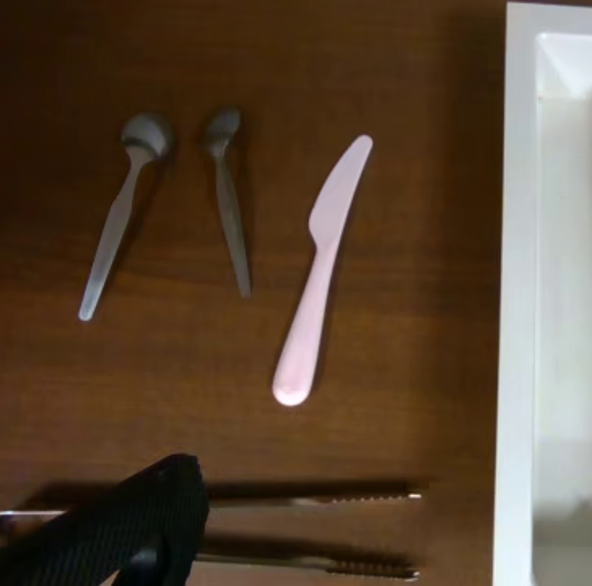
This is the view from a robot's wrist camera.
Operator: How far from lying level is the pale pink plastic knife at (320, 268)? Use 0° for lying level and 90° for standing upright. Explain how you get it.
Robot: Ends: upper (352, 131); lower (288, 406)
Axis, lower to upper (right, down, forward): x=0.22, y=-0.95, z=0.21
Up: x=-0.26, y=-0.24, z=-0.94
Result: 2°.
